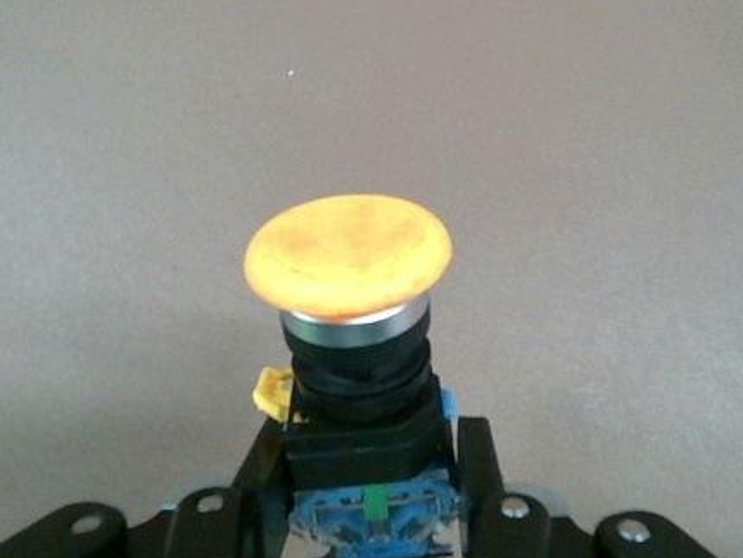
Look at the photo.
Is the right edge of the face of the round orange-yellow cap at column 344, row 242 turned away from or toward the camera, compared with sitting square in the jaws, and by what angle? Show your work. Normal (right, down, forward): (-0.12, -0.76, -0.63)
Line between the fingertips: (1.00, -0.02, -0.08)
Result: toward by 3 degrees
